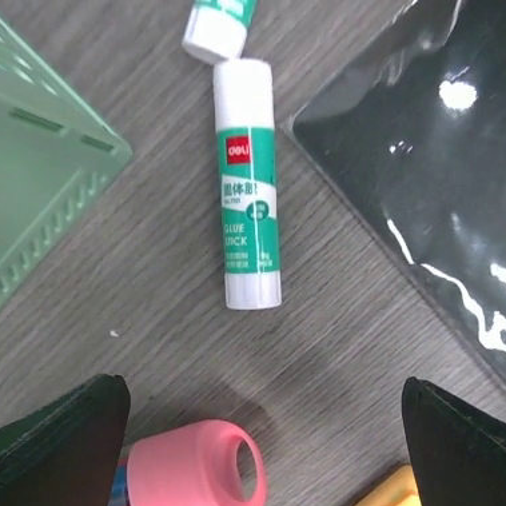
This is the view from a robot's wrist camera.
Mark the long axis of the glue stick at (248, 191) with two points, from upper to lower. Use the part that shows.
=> (243, 59) and (253, 310)
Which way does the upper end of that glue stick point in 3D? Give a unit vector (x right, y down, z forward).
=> [-0.04, -1.00, -0.03]
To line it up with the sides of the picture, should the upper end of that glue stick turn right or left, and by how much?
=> Turn it right by 2 degrees.
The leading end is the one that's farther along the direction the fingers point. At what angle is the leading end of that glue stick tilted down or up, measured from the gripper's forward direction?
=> Up by 49 degrees.
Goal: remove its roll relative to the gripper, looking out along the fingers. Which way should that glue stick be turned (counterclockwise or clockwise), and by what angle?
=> Turn it clockwise by 3 degrees.
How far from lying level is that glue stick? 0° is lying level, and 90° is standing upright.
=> 1 degree.
